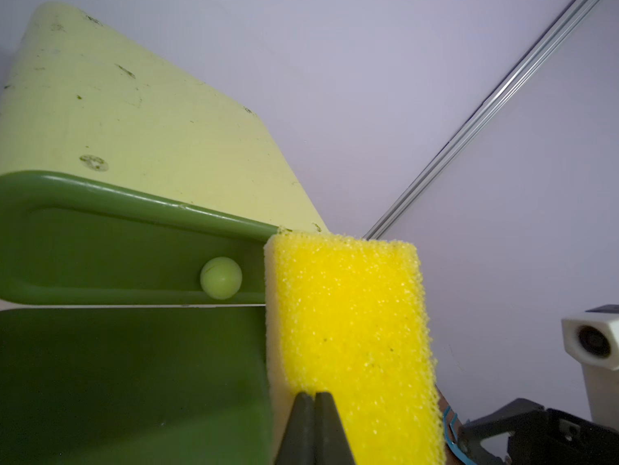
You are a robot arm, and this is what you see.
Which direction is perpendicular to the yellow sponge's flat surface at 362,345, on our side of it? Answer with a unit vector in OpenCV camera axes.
[0.42, -0.30, -0.86]

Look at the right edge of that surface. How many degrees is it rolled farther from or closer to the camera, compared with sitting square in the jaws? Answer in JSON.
{"direction": "farther", "degrees": 25}

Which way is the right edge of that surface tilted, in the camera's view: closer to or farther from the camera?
farther

